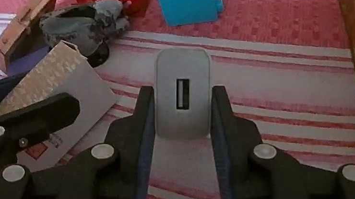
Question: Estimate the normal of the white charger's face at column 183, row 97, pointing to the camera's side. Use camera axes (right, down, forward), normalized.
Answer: [-0.04, 0.11, -0.99]

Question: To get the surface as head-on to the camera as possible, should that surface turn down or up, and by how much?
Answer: Turn it 6 deg up

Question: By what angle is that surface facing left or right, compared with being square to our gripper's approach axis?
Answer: 2 deg left

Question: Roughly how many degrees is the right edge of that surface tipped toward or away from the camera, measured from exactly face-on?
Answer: 1 deg toward the camera

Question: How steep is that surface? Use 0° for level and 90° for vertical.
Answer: 40 deg

